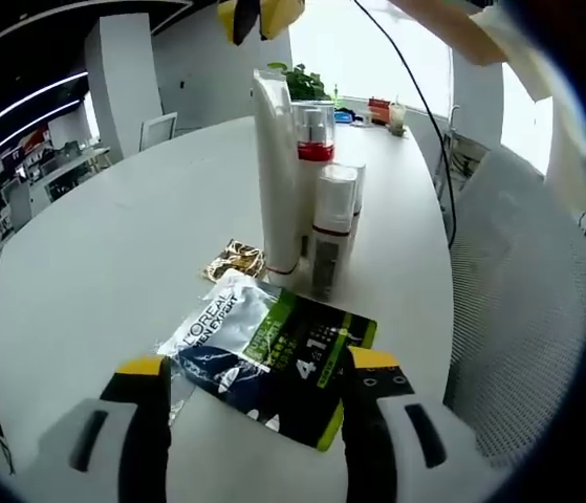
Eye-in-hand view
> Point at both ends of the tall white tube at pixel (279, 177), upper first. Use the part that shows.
(271, 69) and (281, 286)
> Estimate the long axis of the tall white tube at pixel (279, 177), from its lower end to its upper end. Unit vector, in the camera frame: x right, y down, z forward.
(0.02, -0.82, -0.57)
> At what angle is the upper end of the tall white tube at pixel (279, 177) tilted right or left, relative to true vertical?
1° right
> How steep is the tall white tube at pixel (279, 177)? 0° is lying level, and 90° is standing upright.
84°
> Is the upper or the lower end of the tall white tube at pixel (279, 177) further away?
the lower end
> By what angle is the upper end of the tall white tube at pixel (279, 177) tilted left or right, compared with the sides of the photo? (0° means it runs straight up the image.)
3° left
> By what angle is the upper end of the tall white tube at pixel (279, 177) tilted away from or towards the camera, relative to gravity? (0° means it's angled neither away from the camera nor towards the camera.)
6° away from the camera
